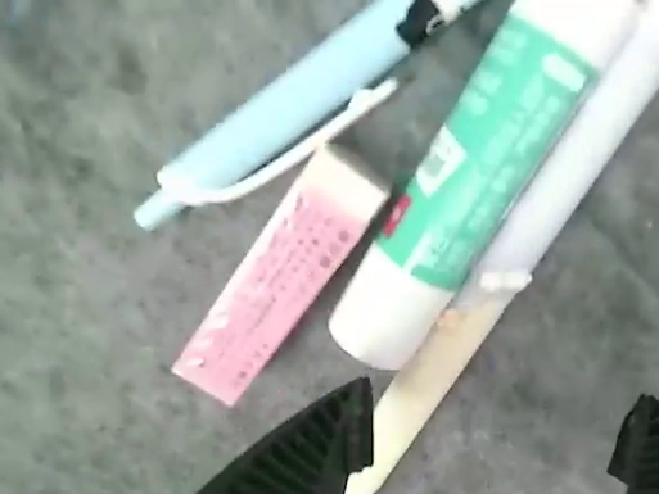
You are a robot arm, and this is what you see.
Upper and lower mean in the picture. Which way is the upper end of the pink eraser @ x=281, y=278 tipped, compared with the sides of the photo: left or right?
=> right
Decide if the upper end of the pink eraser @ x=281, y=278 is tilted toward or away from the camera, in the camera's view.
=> toward
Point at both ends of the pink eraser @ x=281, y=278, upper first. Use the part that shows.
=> x=354, y=169 and x=205, y=393
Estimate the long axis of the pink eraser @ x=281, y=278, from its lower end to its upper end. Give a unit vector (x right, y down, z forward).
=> [0.54, -0.80, -0.28]
